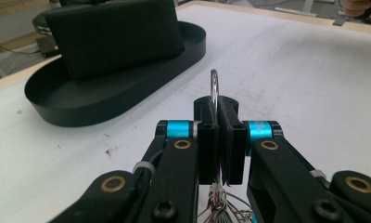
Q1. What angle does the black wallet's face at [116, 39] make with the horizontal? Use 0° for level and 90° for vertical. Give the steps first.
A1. Normal (right, down, forward): x=0.34, y=0.24, z=-0.91
Up: x=-0.08, y=-0.74, z=-0.67
Result: 66°.

